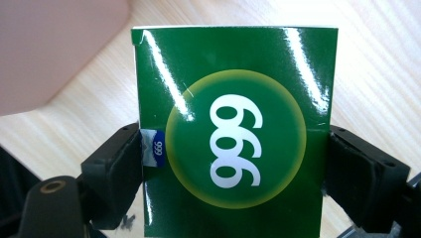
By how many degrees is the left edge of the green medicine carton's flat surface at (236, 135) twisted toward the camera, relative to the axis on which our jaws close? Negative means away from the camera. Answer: -3
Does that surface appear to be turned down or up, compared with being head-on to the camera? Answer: Down
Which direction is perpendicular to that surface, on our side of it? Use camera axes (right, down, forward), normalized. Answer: [-0.04, 0.15, -0.99]
